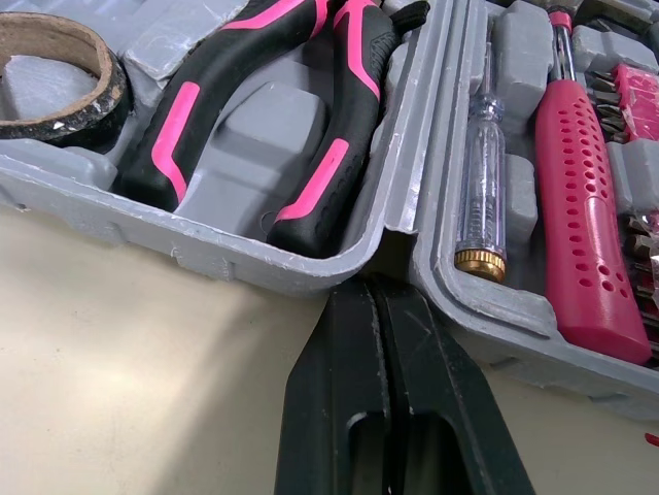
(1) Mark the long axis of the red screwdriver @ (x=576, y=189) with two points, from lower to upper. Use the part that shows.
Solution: (x=597, y=362) and (x=553, y=10)
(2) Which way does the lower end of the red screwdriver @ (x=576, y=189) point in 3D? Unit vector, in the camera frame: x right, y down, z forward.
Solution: [-0.24, 0.81, -0.54]
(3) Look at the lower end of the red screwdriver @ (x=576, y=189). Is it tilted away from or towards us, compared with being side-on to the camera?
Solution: Towards
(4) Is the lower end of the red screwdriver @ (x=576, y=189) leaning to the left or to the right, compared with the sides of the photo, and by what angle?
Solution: 7 degrees right
